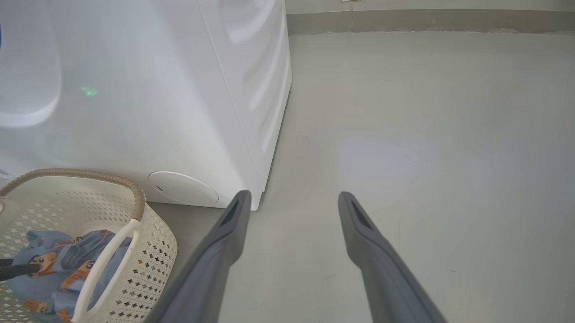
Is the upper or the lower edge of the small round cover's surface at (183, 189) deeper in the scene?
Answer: Lower.
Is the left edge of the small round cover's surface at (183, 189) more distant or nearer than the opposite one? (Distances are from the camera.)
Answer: More distant.
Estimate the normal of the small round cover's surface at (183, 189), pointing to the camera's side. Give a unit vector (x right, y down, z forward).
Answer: x=-0.13, y=0.79, z=-0.60
